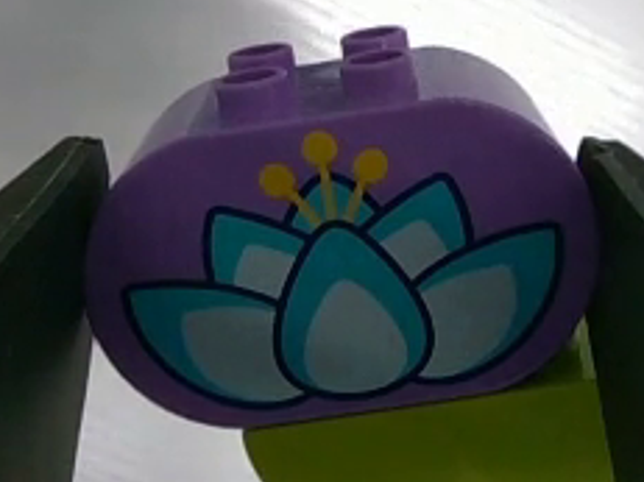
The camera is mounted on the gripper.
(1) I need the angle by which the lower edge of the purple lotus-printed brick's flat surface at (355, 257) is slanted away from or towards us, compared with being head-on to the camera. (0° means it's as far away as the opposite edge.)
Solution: away from us by 24°
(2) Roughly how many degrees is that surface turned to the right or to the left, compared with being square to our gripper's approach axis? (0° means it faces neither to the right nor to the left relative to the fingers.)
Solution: to the right by 1°
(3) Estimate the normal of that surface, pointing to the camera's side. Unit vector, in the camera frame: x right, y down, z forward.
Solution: x=-0.02, y=0.40, z=-0.92
